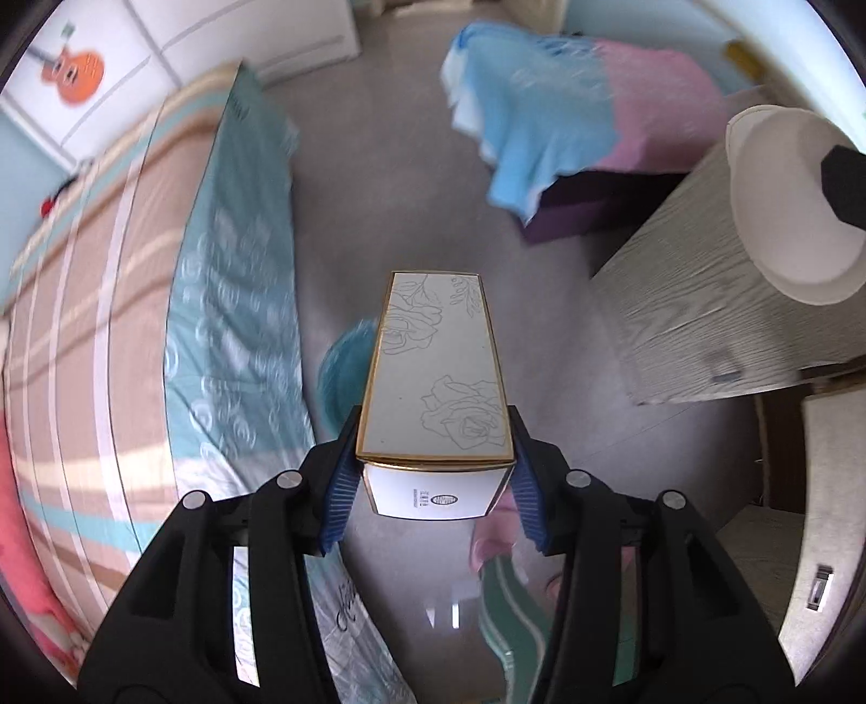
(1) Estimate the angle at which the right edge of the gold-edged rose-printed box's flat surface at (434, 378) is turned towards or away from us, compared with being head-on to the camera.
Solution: 4° away from us
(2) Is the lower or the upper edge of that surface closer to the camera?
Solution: the lower edge
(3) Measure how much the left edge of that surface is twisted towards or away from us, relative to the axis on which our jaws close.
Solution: 3° towards us
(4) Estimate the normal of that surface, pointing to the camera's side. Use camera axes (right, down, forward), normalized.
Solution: [0.05, -0.71, -0.70]
